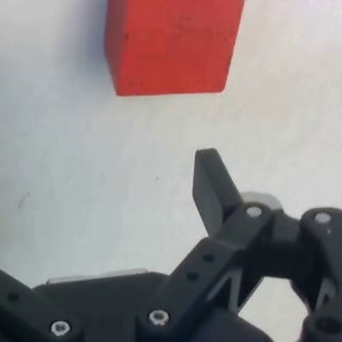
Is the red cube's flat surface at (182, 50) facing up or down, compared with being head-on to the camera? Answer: down
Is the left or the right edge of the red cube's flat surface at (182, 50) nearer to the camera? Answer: the left edge
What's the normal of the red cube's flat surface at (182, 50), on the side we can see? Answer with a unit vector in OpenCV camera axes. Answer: (0.19, 0.60, -0.77)
